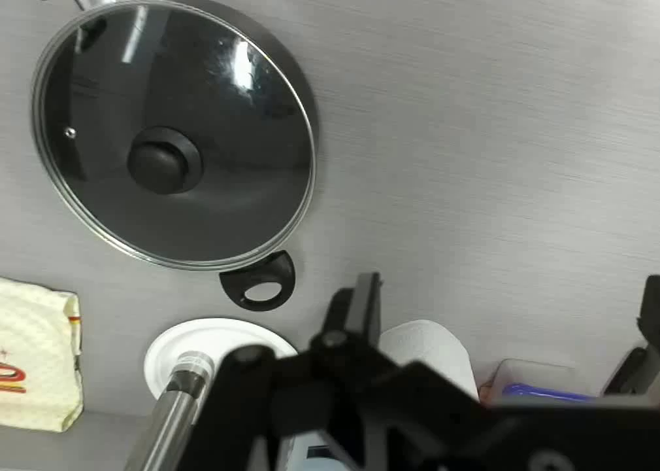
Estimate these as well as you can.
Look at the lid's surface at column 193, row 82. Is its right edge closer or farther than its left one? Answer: Closer
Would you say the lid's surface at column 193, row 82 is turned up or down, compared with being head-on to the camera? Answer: Down
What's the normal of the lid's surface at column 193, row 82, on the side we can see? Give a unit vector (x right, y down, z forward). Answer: (-0.20, 0.47, -0.86)
